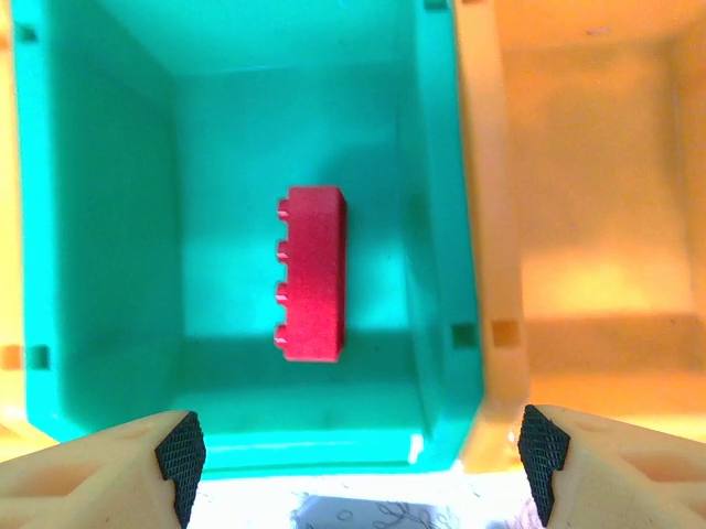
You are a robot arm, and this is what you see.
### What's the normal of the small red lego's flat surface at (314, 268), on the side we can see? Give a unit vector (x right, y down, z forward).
x=-0.01, y=-0.02, z=-1.00

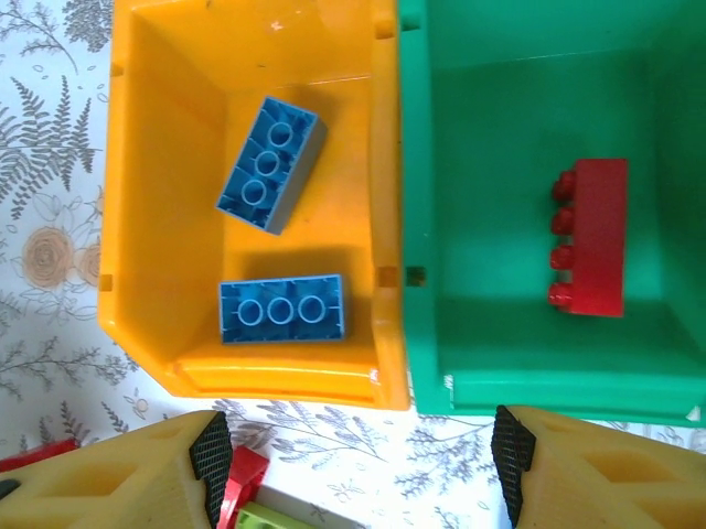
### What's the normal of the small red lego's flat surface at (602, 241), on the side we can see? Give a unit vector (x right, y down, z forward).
x=-0.27, y=-0.06, z=-0.96

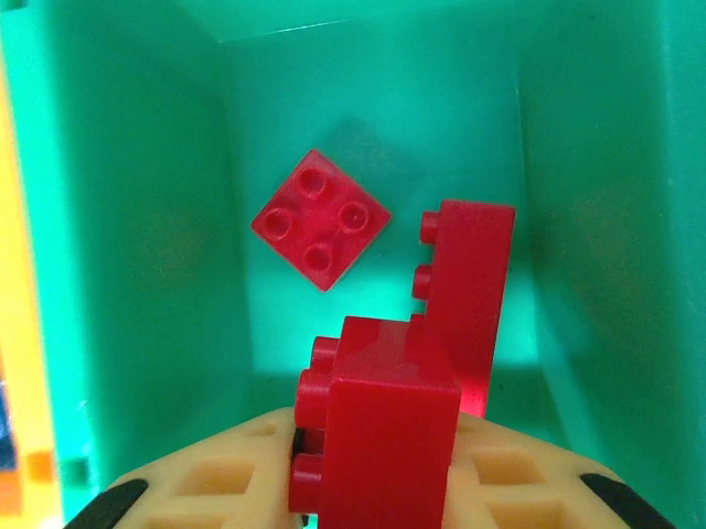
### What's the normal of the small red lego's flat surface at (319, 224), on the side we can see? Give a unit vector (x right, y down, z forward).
x=-0.09, y=0.08, z=-0.99

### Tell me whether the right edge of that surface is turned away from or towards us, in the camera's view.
Towards.

